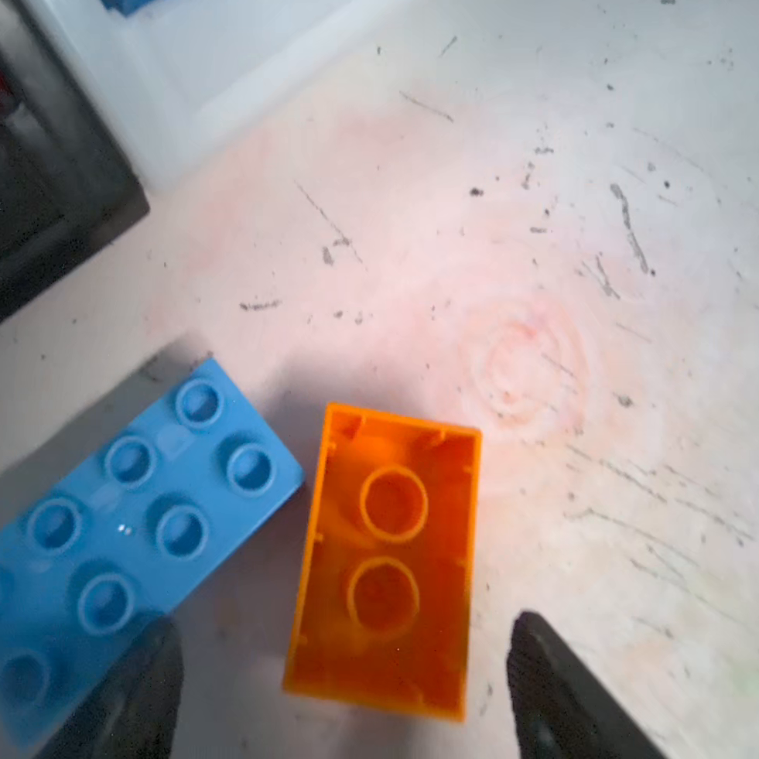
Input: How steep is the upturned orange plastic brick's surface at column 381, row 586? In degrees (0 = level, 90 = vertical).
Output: 1°
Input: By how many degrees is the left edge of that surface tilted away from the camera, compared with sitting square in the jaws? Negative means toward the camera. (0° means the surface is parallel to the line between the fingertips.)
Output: -5
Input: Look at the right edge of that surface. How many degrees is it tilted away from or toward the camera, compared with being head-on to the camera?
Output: away from the camera by 9°
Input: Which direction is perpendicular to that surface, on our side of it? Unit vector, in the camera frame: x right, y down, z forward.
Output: [0.15, -0.25, -0.96]
